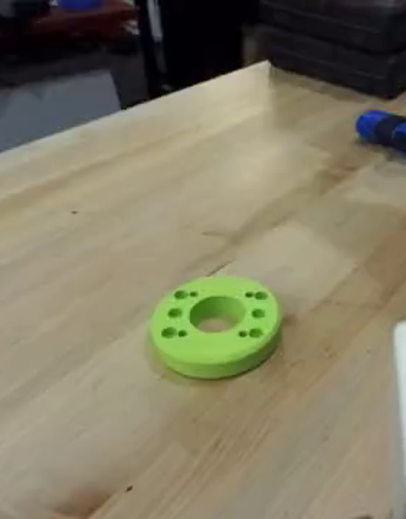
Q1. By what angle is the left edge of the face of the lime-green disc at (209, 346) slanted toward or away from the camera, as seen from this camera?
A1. 9 deg away from the camera

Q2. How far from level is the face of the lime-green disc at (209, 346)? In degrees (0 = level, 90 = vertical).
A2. 0 deg

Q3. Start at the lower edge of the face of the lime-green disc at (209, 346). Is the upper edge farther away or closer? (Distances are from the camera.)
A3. Farther away

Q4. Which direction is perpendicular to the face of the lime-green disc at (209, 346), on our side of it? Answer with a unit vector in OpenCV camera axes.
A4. (-0.11, -0.78, -0.61)

